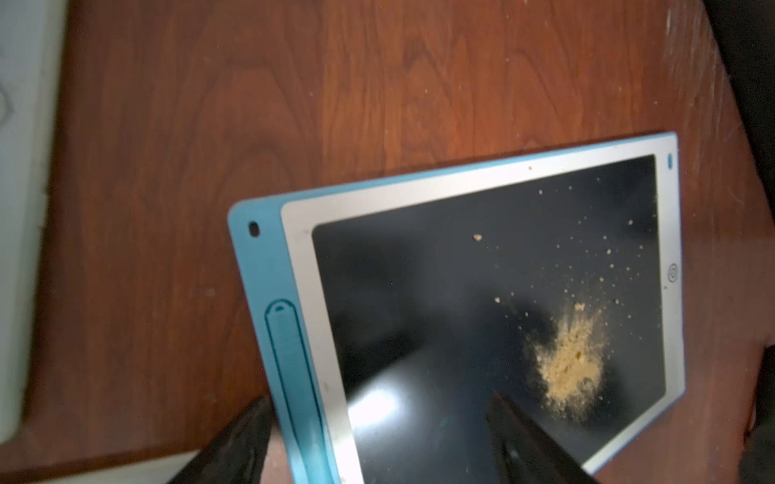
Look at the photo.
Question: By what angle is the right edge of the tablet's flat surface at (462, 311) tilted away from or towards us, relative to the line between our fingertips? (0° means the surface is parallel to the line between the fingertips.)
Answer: away by 22 deg

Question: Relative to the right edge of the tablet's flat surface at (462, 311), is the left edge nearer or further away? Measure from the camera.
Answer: nearer

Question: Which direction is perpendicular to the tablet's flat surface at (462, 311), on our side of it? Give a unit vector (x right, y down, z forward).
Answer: (0.40, 0.03, -0.91)

